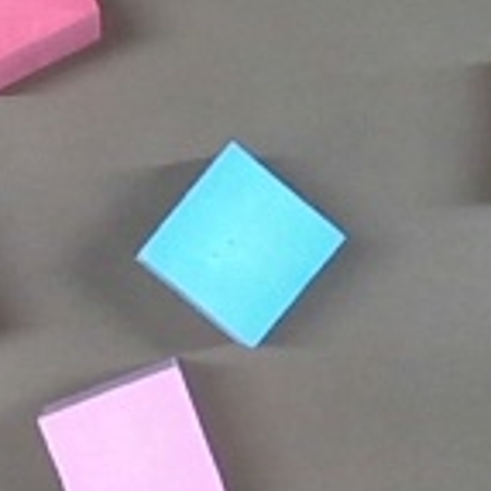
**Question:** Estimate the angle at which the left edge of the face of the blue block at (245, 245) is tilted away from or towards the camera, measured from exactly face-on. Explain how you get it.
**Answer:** Normal (right, down, forward): (0.09, -0.03, -1.00)
Result: towards by 5 deg

